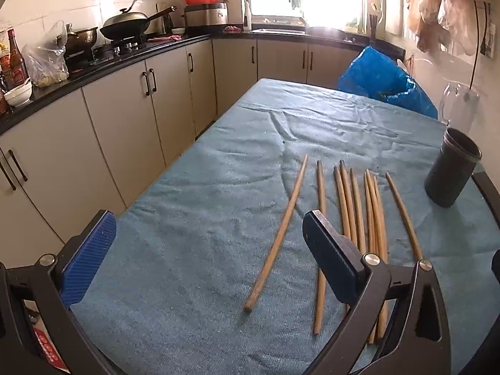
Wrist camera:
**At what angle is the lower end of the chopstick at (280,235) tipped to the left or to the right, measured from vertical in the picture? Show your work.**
Ends: lower (245,311); upper (306,154)
Result: 21 degrees to the left

